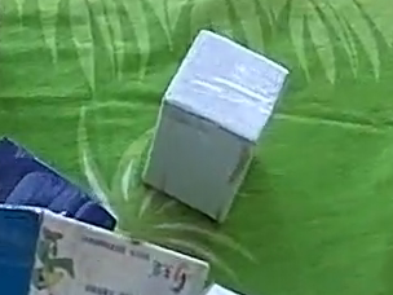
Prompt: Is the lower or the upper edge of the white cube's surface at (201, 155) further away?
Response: the lower edge

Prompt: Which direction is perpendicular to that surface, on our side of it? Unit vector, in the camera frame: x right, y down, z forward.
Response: (-0.36, 0.64, -0.68)

